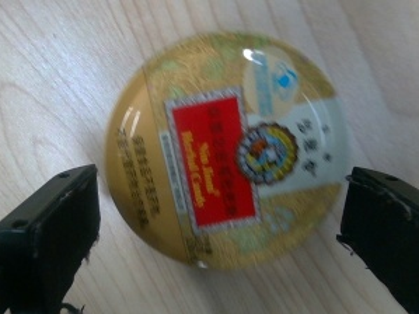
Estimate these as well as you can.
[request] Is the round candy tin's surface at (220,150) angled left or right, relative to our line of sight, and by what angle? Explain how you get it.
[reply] Normal (right, down, forward): (0.08, 0.25, -0.97)
Result: 7° right
